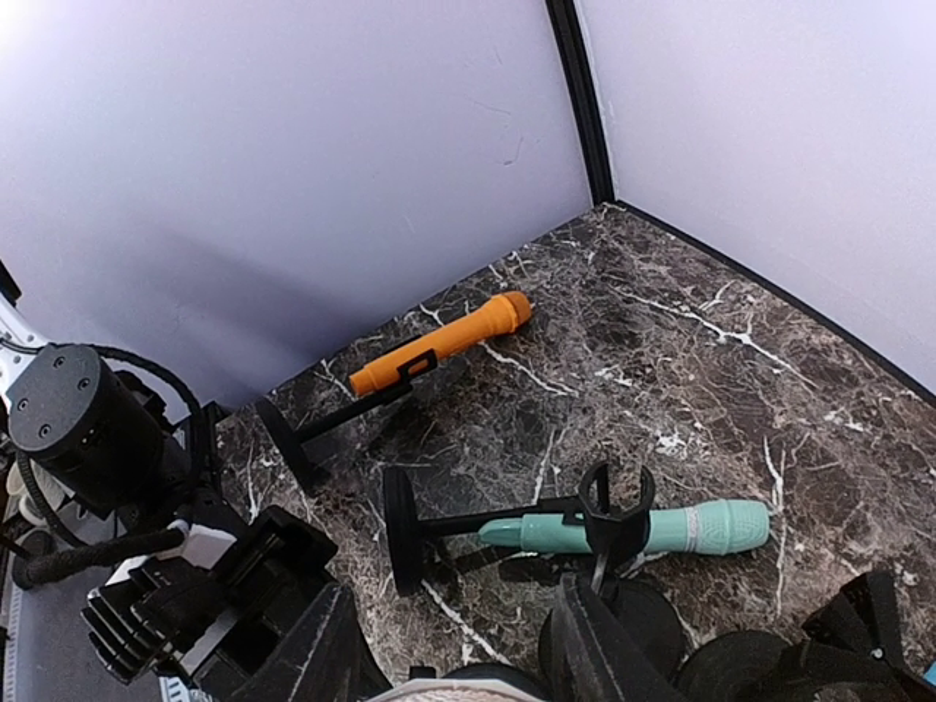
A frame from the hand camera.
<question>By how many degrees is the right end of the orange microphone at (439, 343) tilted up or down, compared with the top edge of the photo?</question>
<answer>23° up</answer>
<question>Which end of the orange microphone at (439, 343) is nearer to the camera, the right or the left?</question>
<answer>left</answer>
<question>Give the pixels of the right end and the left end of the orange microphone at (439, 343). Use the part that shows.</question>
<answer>(529, 304) and (350, 382)</answer>
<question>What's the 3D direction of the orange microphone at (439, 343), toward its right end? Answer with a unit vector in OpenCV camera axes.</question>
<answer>(0.85, -0.38, 0.37)</answer>
